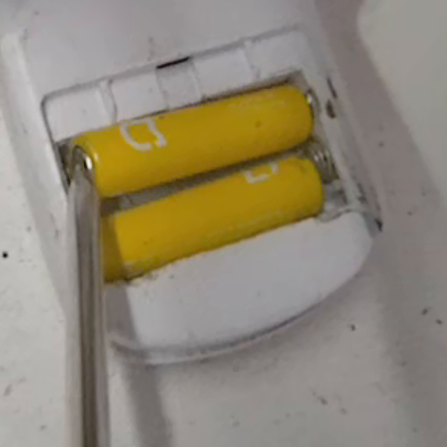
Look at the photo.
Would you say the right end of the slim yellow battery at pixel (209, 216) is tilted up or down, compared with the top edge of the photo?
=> up
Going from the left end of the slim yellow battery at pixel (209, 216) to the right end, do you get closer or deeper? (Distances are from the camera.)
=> deeper
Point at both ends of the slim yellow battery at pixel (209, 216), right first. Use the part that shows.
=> (323, 178) and (98, 254)
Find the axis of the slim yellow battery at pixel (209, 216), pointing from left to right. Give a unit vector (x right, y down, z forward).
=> (0.90, -0.30, 0.31)
